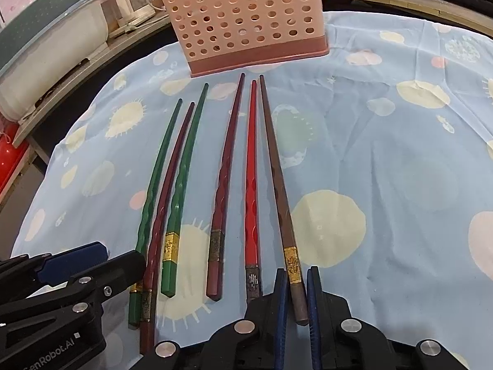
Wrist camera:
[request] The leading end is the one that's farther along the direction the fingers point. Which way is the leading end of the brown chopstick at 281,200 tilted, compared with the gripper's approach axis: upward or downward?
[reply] Upward
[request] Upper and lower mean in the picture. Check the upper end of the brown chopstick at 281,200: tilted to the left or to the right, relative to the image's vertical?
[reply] To the left
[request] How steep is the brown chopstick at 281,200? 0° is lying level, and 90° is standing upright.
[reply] 1°
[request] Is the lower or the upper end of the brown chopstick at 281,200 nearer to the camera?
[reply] The lower end
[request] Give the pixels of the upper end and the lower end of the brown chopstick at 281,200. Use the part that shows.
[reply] 261,75 and 304,325
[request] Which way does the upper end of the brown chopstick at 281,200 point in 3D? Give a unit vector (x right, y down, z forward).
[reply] x=-0.05, y=-0.74, z=0.67
